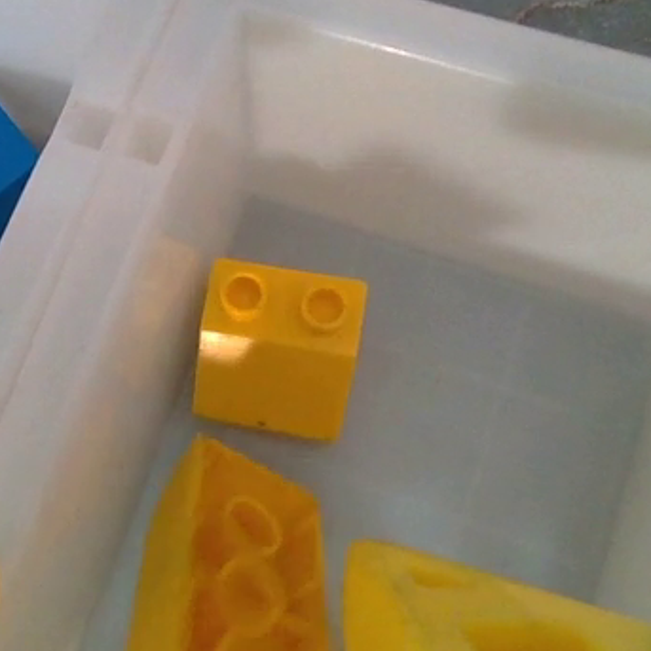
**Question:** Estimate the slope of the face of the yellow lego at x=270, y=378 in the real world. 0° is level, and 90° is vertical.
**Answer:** 65°

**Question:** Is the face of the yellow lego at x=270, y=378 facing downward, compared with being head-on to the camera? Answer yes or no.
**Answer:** yes

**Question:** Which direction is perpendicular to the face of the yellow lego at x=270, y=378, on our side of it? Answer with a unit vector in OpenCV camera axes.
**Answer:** x=-0.11, y=0.77, z=-0.63

